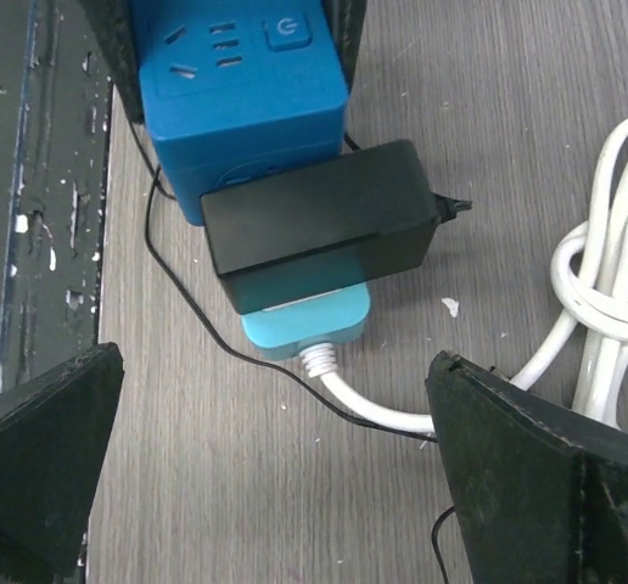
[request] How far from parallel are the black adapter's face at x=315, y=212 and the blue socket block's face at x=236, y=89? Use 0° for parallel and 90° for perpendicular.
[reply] 3°
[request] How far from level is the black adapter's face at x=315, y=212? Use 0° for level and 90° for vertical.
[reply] 10°
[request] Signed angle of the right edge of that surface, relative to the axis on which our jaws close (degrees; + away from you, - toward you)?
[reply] -4
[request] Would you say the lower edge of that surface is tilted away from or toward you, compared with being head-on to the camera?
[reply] Toward me
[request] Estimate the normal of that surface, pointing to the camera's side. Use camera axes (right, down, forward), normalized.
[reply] (0.00, -0.25, -0.97)
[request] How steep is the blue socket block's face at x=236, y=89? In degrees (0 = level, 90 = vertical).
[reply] 12°
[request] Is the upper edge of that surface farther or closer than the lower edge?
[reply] Farther
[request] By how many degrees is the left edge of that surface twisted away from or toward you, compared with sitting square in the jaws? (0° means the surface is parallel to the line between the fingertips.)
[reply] 2° away from me
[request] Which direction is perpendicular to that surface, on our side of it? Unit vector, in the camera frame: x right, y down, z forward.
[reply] (0.02, -0.28, -0.96)
